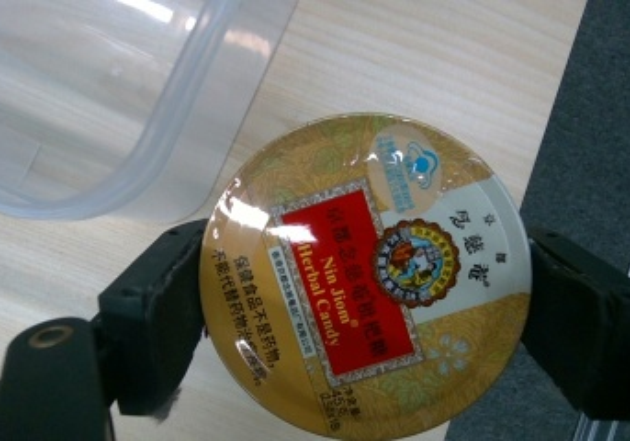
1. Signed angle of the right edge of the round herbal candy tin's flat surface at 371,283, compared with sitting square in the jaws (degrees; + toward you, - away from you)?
1
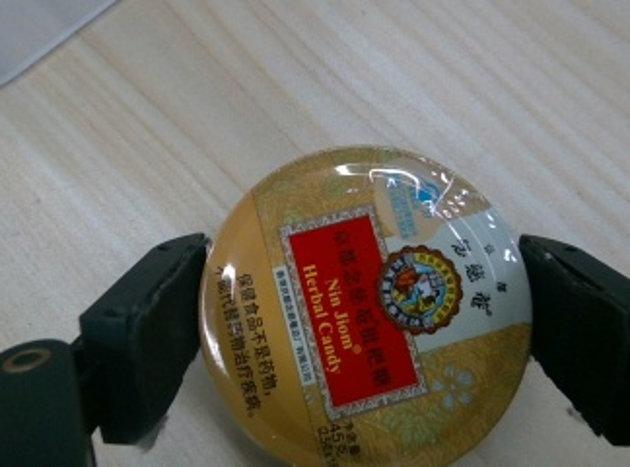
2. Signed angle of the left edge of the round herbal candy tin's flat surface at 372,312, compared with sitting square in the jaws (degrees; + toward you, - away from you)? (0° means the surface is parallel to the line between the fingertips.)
1
